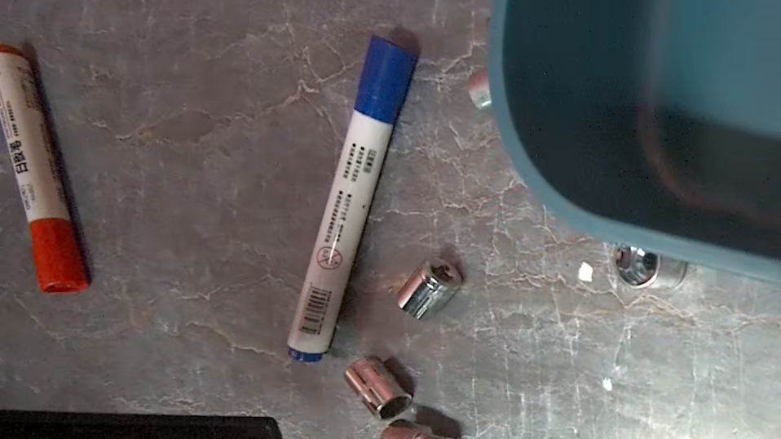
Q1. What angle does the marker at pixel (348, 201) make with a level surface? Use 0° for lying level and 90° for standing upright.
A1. 1 degree.

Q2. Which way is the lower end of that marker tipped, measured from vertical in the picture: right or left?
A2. Left.

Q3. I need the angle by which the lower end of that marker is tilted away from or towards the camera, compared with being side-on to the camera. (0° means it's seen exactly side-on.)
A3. 14 degrees away.

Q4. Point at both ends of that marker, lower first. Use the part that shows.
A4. (303, 361) and (394, 43)

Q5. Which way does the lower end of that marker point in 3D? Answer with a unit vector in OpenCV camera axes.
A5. [-0.29, 0.93, 0.23]

